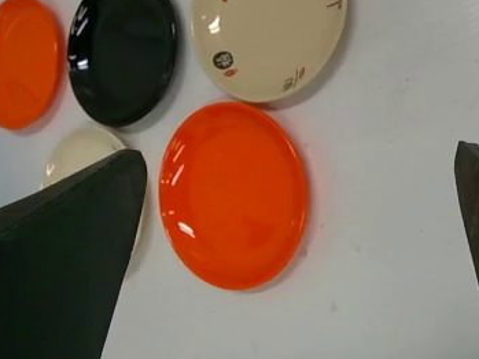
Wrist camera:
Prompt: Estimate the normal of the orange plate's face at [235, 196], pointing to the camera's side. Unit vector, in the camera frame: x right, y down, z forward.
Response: x=-0.60, y=0.08, z=-0.79

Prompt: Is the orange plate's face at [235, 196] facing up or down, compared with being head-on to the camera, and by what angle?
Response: 8° down

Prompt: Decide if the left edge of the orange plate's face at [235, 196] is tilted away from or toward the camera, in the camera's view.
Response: away

